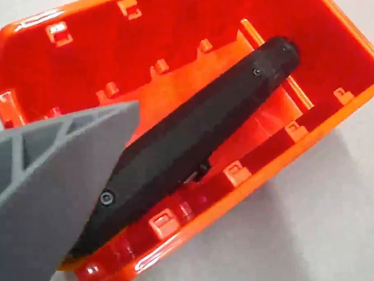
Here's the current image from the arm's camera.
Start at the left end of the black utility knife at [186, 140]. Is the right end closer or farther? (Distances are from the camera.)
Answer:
farther
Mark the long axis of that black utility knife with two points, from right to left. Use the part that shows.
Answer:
[291, 41] and [63, 252]
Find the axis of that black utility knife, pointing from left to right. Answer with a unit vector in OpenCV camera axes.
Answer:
x=0.61, y=-0.56, z=0.56
